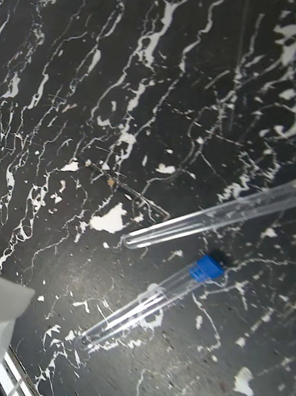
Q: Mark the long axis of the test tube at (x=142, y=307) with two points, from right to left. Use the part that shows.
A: (x=217, y=262) and (x=75, y=347)
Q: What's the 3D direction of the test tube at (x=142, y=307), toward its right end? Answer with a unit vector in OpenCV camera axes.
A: x=0.70, y=-0.68, z=-0.23
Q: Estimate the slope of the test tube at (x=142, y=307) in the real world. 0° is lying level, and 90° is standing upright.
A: 4 degrees
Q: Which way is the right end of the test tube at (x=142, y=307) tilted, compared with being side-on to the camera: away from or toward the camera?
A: toward the camera
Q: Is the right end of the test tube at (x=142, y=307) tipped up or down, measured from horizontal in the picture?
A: up
